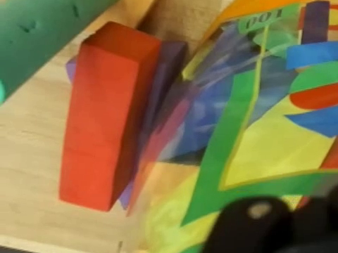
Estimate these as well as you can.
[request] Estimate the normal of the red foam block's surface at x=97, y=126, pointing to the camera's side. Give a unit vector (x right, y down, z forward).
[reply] [-0.35, 0.55, -0.76]
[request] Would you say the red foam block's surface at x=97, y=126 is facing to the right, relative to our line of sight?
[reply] No.
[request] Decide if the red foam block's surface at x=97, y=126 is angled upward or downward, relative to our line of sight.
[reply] Down.
